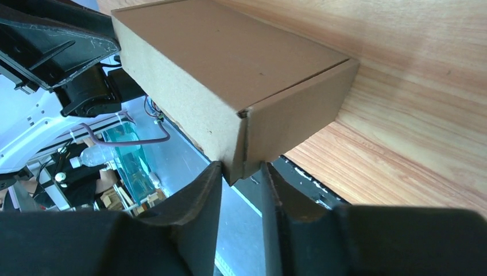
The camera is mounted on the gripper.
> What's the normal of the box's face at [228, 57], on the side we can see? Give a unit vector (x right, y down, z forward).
(0.03, -0.71, -0.70)
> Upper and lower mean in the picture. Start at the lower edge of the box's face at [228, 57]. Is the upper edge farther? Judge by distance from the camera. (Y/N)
Y
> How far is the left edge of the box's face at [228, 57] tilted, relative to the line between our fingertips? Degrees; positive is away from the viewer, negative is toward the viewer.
-2
